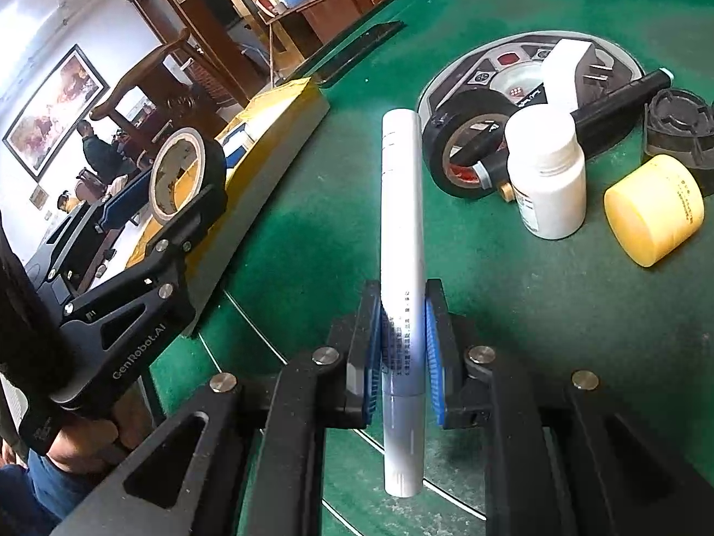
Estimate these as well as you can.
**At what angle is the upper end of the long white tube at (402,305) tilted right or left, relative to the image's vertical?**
0 degrees.

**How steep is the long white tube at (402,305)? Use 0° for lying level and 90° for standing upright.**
22 degrees.

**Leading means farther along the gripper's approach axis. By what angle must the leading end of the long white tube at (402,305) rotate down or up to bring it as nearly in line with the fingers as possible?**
Turn it down by 57 degrees.

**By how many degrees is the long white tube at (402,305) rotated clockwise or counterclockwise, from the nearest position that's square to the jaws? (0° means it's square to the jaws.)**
0 degrees.

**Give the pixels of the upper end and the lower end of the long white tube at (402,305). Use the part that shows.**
(401,109) and (402,496)

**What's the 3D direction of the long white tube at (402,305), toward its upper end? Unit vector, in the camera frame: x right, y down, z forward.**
x=0.03, y=-0.99, z=0.11

